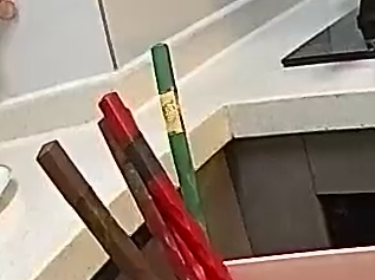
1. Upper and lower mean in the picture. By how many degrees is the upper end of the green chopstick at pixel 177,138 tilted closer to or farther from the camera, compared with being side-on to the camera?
10° farther
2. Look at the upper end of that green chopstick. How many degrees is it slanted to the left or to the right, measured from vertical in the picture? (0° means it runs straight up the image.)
12° left
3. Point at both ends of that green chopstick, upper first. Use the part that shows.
158,43 and 200,232
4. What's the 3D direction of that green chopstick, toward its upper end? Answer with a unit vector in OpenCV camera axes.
[-0.26, -0.95, 0.16]
